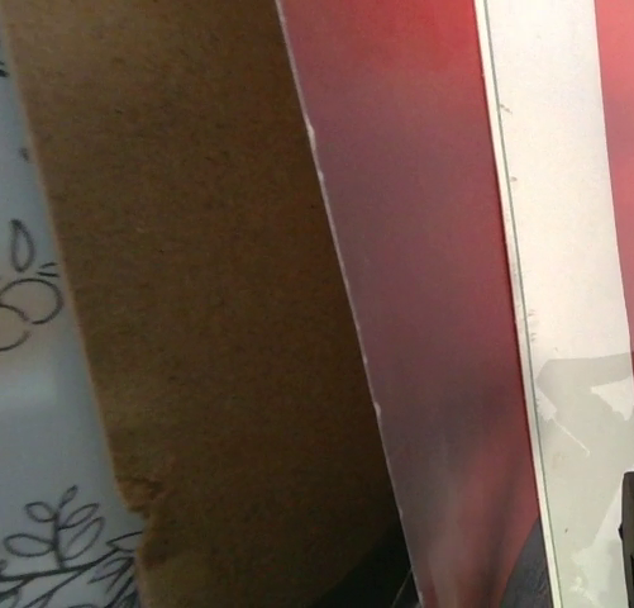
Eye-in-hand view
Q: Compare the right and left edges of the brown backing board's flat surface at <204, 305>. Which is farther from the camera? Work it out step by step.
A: Normal (right, down, forward): [0.52, 0.01, -0.86]
Result: the right edge
